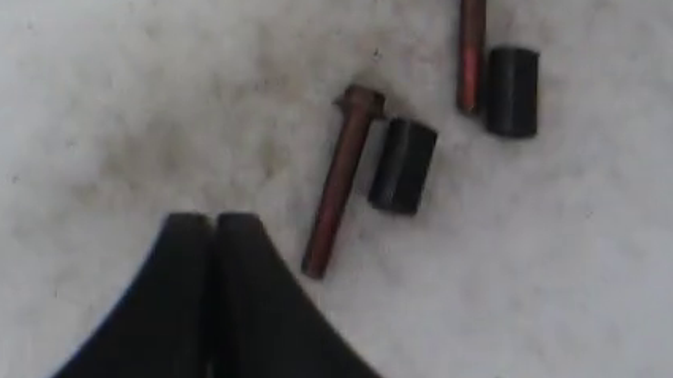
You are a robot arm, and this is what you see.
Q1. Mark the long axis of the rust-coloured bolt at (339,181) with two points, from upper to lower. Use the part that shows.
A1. (366,87) and (311,277)

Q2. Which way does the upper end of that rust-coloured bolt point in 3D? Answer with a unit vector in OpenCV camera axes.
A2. [0.29, -0.95, 0.09]

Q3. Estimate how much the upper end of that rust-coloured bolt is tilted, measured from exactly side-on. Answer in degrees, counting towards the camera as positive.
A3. -6

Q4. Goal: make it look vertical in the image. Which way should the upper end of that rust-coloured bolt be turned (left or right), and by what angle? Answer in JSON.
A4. {"turn": "left", "degrees": 16}

